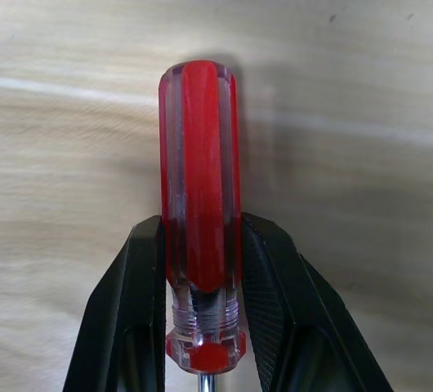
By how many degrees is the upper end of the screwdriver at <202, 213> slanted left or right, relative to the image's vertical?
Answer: left by 1 degree
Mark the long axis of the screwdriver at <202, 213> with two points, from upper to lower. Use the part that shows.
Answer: <198, 60> and <206, 374>
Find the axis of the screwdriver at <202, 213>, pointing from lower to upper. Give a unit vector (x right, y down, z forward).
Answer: x=-0.02, y=-1.00, z=-0.03
